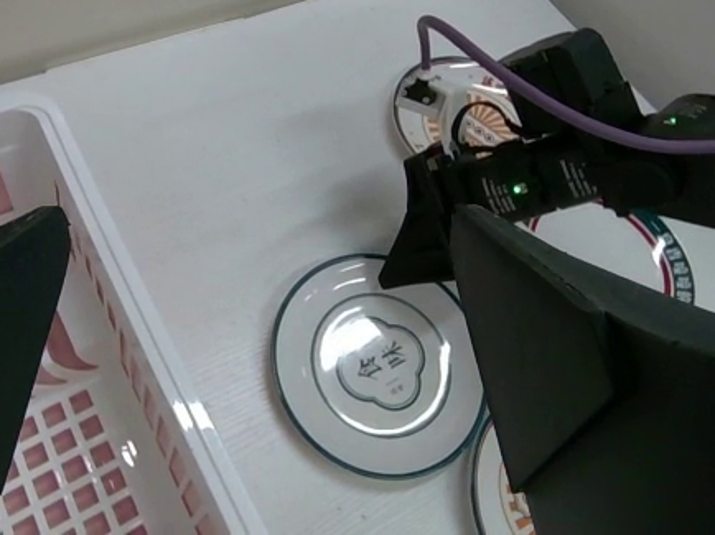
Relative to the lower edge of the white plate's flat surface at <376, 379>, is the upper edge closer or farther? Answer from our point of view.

farther

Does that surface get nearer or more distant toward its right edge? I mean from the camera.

more distant

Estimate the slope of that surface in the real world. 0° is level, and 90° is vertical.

0 degrees

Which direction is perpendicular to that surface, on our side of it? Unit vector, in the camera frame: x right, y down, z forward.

[0.25, -0.40, -0.88]

